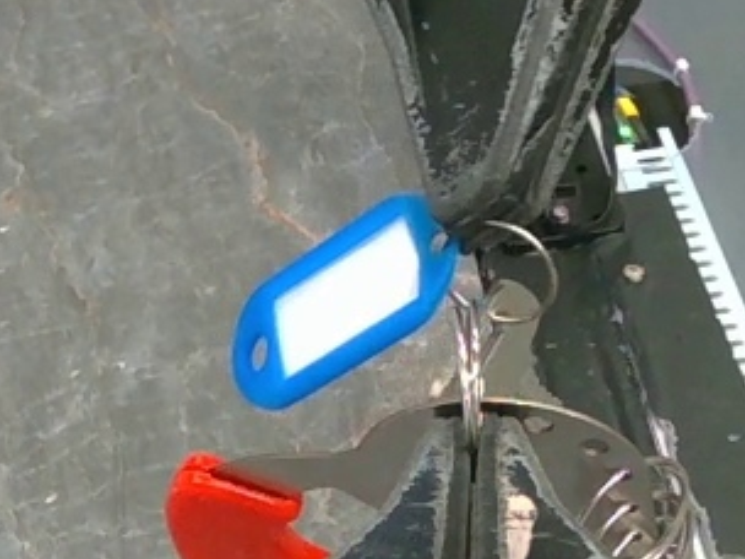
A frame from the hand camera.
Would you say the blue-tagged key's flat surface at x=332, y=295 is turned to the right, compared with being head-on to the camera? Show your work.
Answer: Normal (right, down, forward): [-0.66, -0.29, -0.69]
Result: No.
